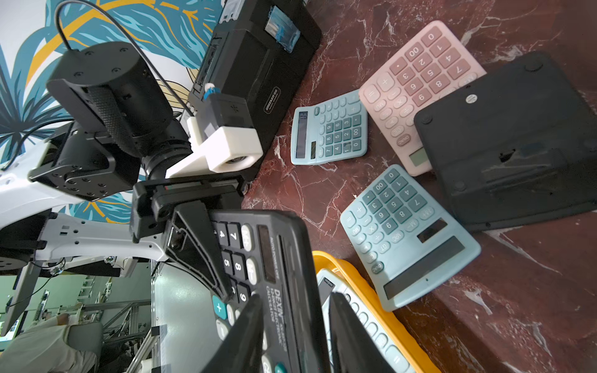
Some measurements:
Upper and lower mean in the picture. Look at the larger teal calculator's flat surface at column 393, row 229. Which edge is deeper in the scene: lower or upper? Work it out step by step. Normal (right, down, forward): x=-0.73, y=-0.32, z=-0.61
Result: upper
